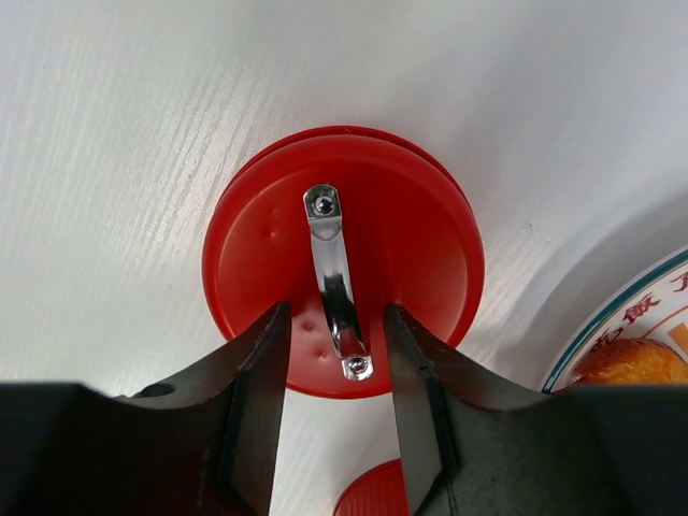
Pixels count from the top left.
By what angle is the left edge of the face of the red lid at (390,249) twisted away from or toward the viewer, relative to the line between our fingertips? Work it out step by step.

Normal (right, down, forward): (0.00, 0.40, -0.92)
Line between the fingertips: (1.00, 0.01, 0.00)
Result: 0°

